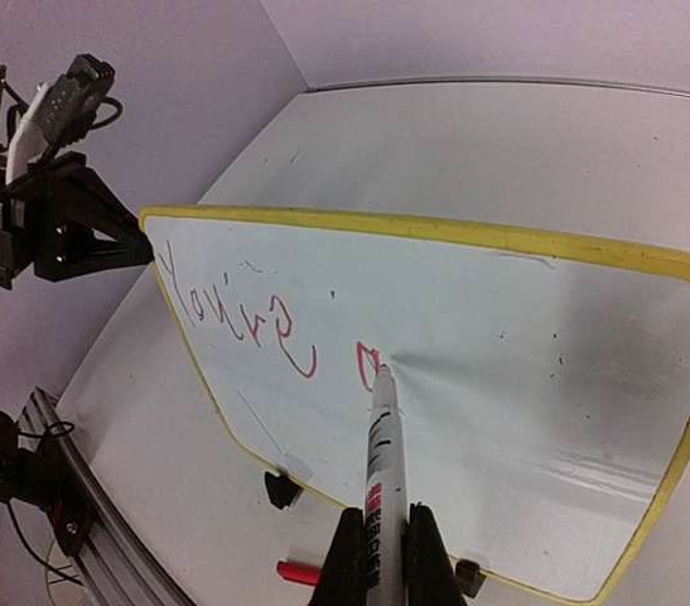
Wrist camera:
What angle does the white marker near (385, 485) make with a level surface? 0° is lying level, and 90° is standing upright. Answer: 35 deg
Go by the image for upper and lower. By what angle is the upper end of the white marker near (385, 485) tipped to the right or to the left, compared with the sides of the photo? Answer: 0 deg
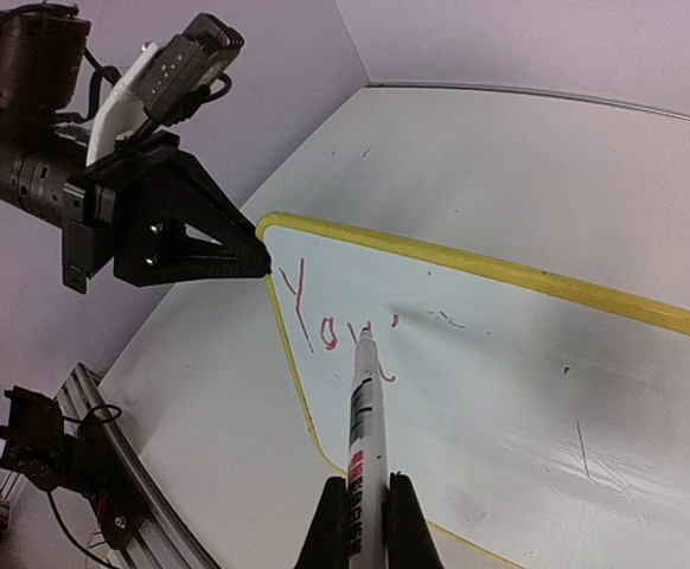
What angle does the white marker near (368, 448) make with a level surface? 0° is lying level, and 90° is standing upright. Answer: 26 deg
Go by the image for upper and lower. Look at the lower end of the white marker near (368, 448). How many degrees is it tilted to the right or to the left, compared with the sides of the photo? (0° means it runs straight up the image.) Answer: 0 deg
